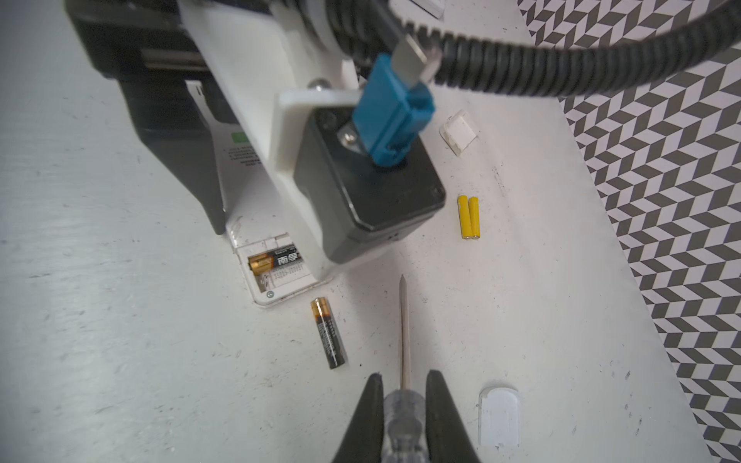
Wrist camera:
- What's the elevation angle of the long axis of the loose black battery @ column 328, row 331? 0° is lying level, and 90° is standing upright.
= 1°
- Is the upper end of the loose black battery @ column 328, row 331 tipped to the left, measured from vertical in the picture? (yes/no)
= yes
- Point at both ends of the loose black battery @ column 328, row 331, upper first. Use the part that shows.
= column 318, row 297 and column 338, row 367
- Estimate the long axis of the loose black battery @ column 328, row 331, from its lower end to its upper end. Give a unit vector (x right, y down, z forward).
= (-0.32, -0.93, 0.20)
